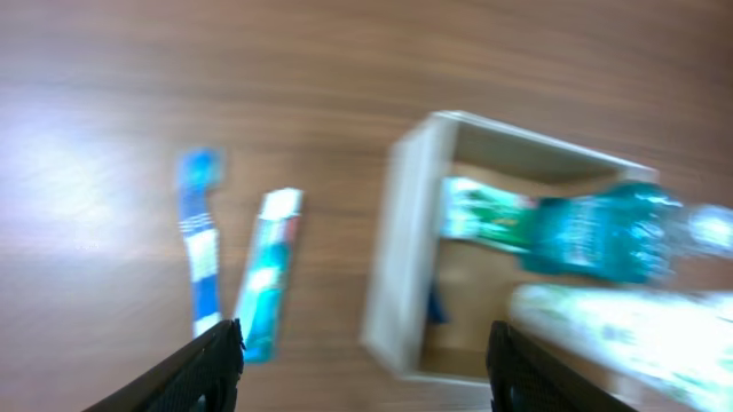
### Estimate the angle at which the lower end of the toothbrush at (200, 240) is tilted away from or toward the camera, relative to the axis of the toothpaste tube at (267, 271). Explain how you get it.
Ends: lower (209, 333); upper (191, 149)
Axis, upper to lower (right, down, forward): (0.14, 0.99, -0.09)
Other ends: lower (250, 364); upper (283, 186)
Other axis, upper to lower: (-0.16, 0.98, -0.13)
Result: 5° toward the camera

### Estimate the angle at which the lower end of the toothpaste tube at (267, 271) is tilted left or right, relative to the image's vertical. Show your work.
Ends: lower (250, 364); upper (283, 186)
Result: 10° left

